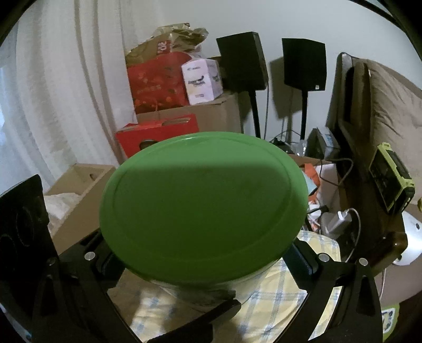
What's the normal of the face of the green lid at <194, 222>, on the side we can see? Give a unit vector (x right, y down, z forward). (-0.06, -0.71, -0.70)
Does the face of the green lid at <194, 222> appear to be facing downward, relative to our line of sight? Nope
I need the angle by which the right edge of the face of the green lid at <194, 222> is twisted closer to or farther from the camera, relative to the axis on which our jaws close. 5 degrees closer
